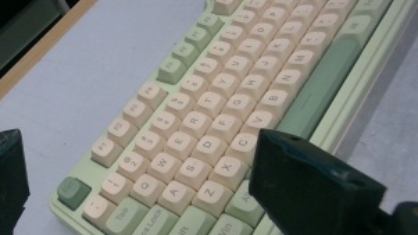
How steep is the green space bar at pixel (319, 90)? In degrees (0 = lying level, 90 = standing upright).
0°
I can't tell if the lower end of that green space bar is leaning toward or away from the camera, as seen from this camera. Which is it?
toward
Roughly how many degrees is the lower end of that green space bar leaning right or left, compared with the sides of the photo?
left by 32°
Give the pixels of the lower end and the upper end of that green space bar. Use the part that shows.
(291, 136) and (352, 38)
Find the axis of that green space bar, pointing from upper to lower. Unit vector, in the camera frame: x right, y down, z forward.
x=-0.50, y=0.70, z=-0.51
